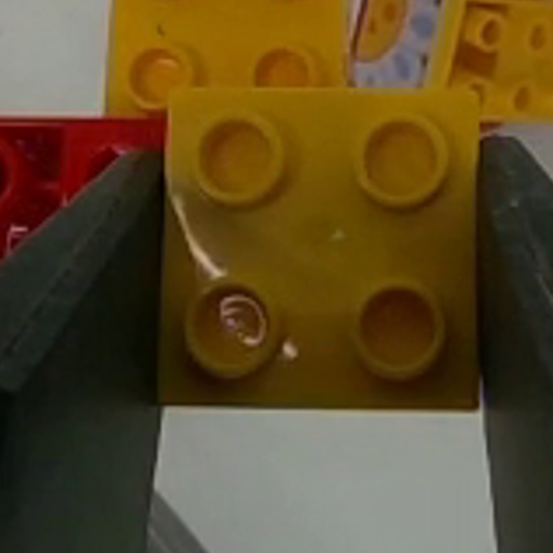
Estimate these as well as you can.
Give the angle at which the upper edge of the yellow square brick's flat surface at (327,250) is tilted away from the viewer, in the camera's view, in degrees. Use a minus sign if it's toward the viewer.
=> 3
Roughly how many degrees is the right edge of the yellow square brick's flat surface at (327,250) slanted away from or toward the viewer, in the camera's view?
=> Toward by 2°.
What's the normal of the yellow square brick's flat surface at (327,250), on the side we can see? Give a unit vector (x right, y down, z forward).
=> (-0.06, -0.03, -1.00)
